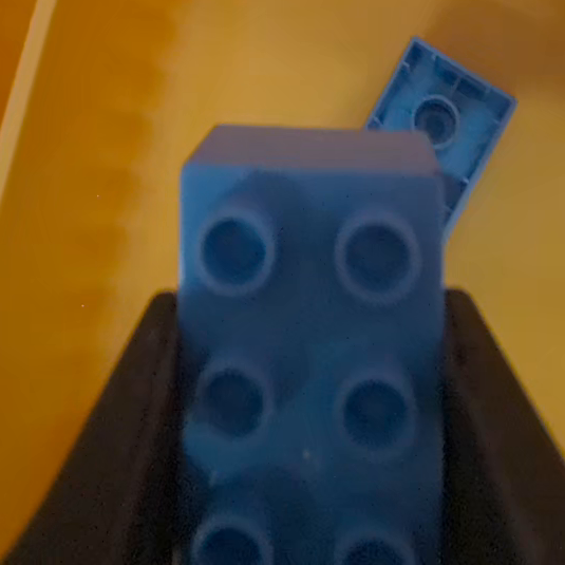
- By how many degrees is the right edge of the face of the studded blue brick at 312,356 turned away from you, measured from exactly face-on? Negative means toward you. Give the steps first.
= Normal (right, down, forward): [-0.16, 0.34, -0.93]
Result: -7
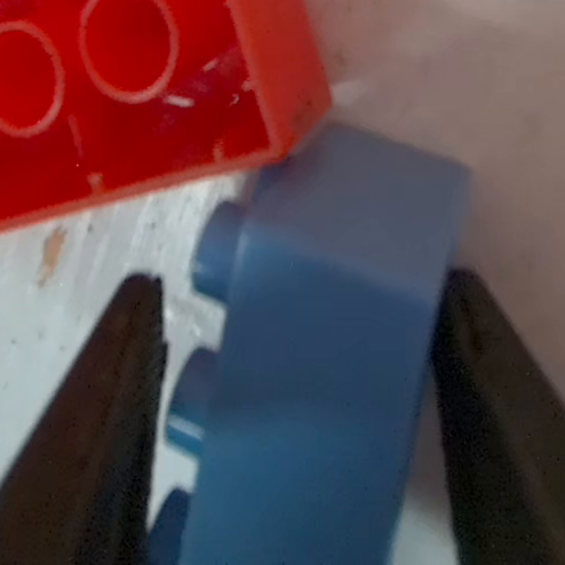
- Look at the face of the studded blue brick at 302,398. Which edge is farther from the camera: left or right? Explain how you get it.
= Normal (right, down, forward): [-0.24, 0.44, -0.87]
Result: The left edge.
